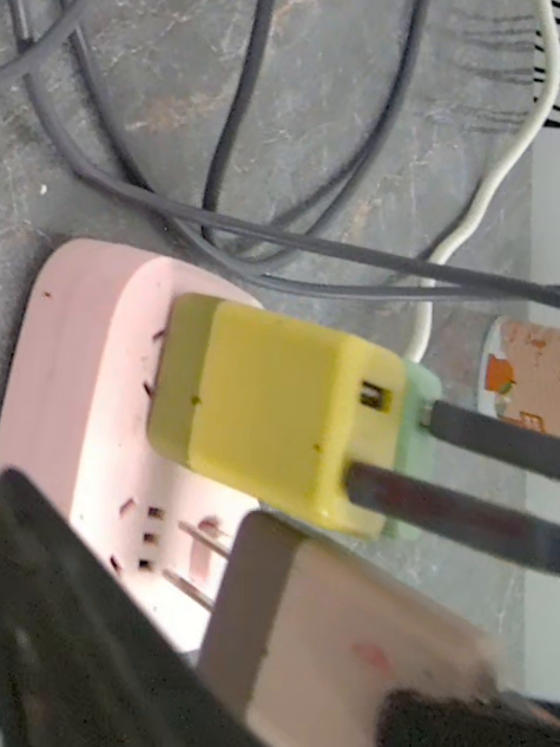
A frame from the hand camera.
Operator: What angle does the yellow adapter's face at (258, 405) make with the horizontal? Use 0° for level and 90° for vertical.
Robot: 88°
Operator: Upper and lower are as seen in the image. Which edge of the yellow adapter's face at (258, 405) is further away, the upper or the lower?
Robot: Upper
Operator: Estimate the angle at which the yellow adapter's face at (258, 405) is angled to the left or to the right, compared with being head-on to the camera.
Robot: Left by 23°
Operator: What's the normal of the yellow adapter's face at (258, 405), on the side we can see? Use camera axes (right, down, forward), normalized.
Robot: [-0.36, -0.22, -0.91]
